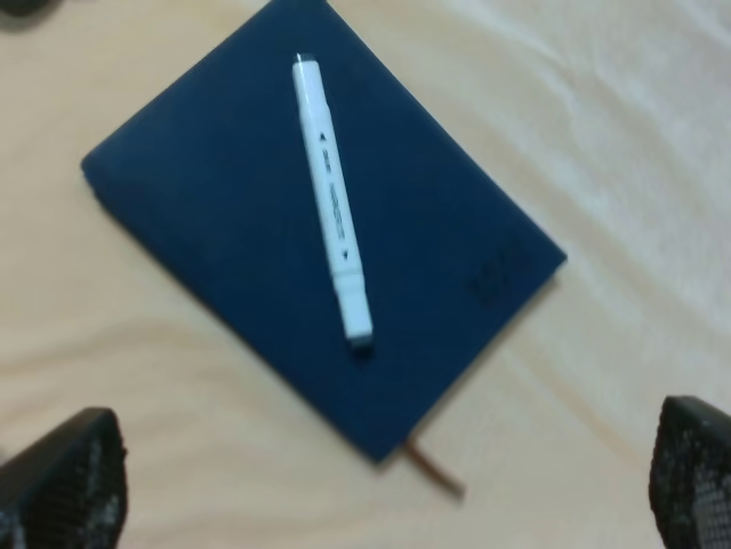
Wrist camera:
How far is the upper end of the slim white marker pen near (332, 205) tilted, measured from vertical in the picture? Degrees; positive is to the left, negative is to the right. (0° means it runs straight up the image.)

12

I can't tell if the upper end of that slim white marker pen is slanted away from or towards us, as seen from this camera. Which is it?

away from us

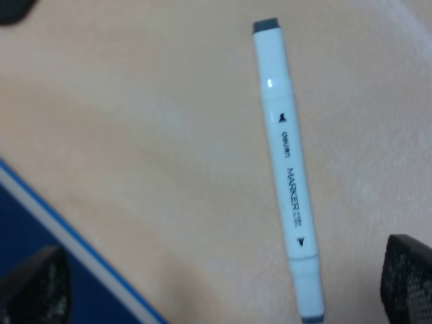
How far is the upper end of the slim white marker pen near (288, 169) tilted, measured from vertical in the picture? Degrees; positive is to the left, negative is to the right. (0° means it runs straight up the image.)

10

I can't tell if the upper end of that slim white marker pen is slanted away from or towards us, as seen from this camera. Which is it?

towards us

